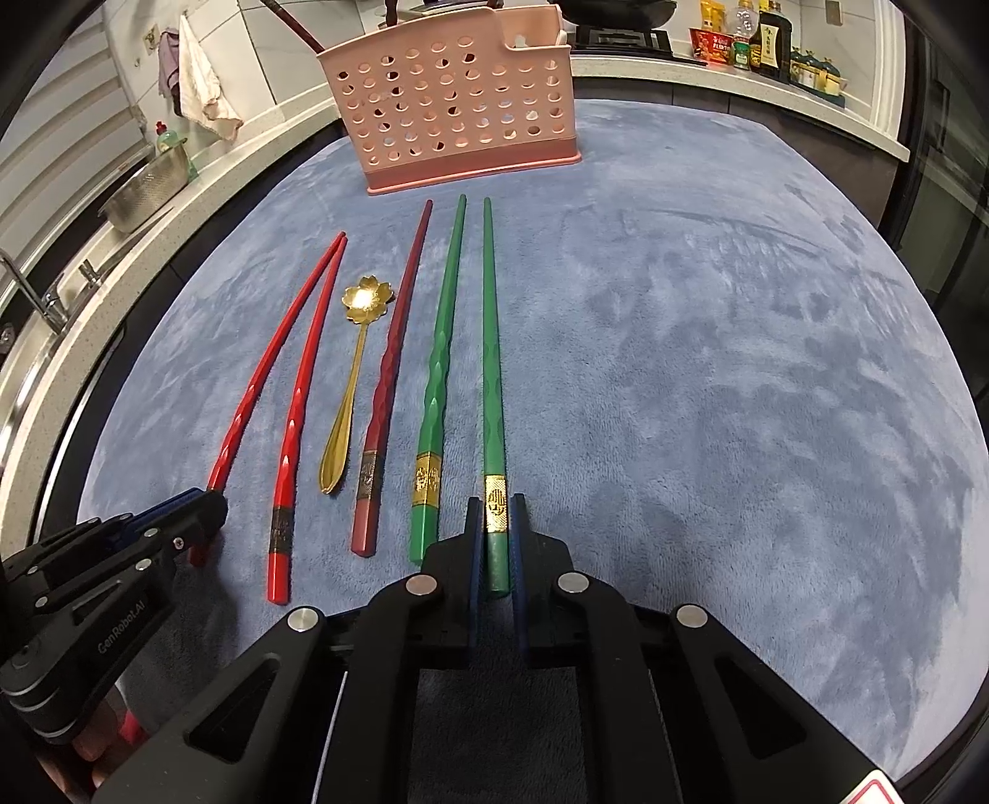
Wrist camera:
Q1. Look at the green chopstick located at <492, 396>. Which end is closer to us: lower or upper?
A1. The lower end.

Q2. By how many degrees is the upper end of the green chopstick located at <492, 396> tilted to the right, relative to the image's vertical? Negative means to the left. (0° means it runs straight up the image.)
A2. -2

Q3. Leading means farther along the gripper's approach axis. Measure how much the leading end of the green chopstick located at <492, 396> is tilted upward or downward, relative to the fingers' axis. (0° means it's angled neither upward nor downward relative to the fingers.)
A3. Upward by 43 degrees.

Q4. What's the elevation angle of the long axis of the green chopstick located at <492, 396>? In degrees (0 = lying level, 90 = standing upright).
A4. 1 degree.

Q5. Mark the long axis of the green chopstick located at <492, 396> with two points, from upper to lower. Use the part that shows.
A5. <487, 198> and <498, 595>

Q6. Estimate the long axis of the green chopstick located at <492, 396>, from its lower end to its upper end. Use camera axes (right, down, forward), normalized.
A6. x=-0.03, y=-0.82, z=0.57

